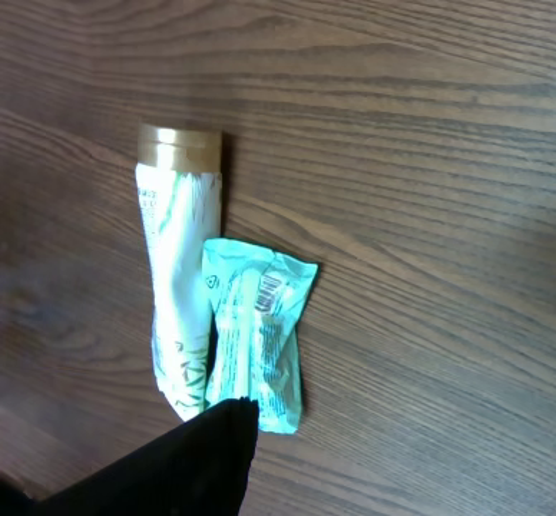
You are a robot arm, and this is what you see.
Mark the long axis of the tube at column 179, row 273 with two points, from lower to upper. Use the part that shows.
column 180, row 420 and column 180, row 128
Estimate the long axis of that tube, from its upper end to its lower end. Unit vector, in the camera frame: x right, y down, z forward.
x=-0.04, y=0.96, z=0.26
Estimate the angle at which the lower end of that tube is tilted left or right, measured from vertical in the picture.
0 deg
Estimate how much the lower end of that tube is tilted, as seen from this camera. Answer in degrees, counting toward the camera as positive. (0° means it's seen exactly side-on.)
-18
